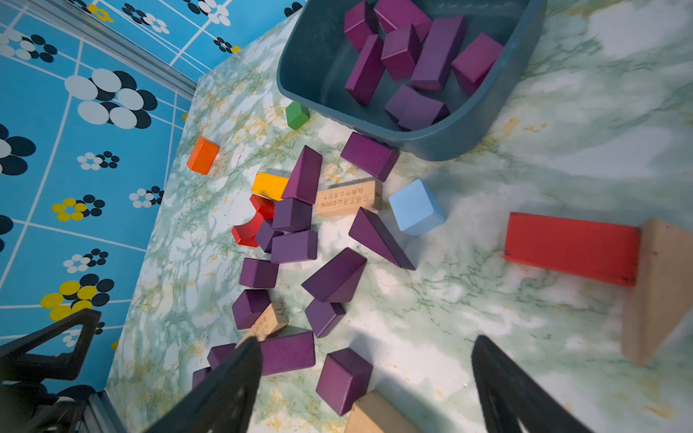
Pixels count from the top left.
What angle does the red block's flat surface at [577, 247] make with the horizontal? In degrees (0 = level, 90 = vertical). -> 2°.
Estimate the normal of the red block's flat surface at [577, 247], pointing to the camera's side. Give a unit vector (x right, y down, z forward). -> (-0.57, -0.21, -0.79)
